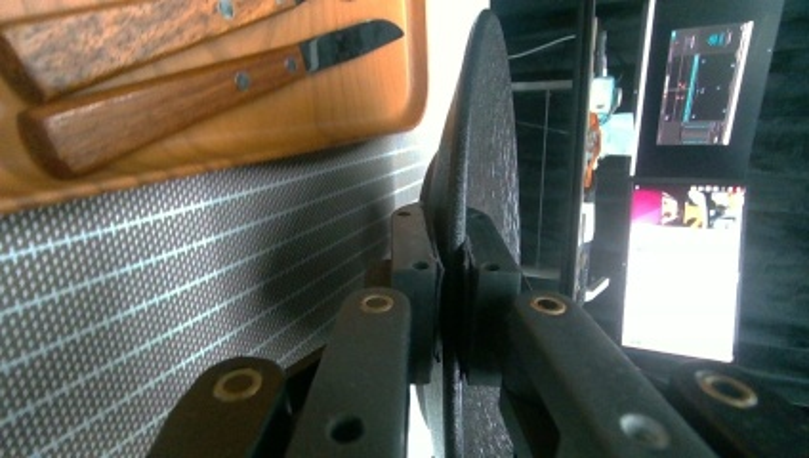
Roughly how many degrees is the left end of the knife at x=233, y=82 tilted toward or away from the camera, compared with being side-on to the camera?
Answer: Toward the camera by 54 degrees.
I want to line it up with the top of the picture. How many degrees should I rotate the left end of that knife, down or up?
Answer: Turn it up by 19 degrees.
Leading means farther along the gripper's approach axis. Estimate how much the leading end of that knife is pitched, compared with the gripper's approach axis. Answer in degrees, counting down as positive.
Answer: -16
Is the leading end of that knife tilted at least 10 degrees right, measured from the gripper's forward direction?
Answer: Yes.
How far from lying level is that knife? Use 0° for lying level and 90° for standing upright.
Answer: 4 degrees.
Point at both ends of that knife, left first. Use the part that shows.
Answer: x=30, y=152 and x=400, y=25
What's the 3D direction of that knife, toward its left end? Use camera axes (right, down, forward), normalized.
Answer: x=-0.37, y=0.51, z=-0.78
